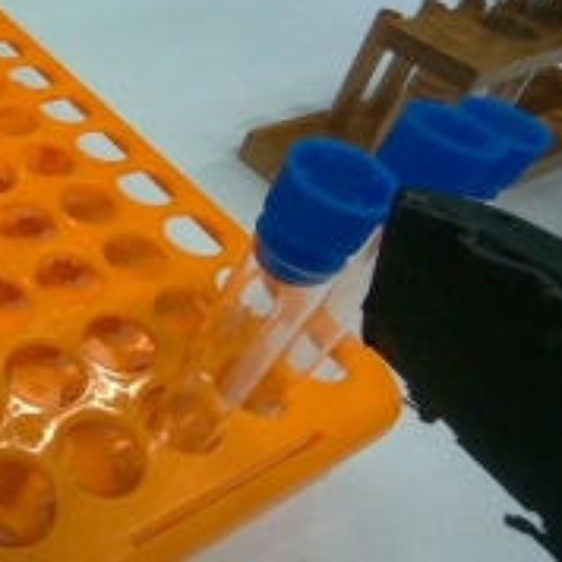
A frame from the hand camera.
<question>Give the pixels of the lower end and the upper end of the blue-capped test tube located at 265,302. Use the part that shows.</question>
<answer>172,448 and 360,151</answer>
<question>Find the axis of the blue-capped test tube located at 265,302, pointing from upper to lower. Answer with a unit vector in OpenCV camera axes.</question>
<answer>x=-0.36, y=0.60, z=0.71</answer>
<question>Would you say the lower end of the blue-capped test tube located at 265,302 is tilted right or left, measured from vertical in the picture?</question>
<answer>Left.</answer>
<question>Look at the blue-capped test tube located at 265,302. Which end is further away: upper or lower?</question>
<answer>Lower.</answer>
